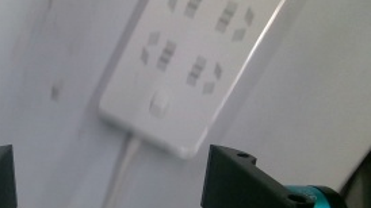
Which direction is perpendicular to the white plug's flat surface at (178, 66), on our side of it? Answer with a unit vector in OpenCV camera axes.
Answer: [0.22, -0.01, -0.98]
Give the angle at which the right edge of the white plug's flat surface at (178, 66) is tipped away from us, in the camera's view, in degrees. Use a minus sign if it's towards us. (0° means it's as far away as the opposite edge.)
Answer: 11
